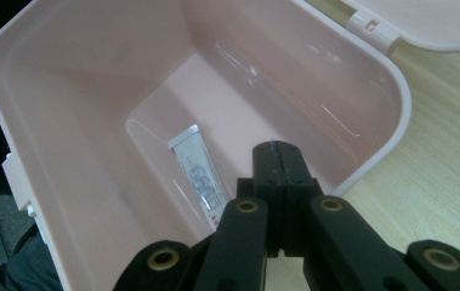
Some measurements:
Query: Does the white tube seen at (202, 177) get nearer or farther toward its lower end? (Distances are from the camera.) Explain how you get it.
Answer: Ends: lower (224, 225); upper (180, 130)
Axis, upper to lower (right, down, forward): [0.43, 0.81, -0.40]
Result: Nearer.
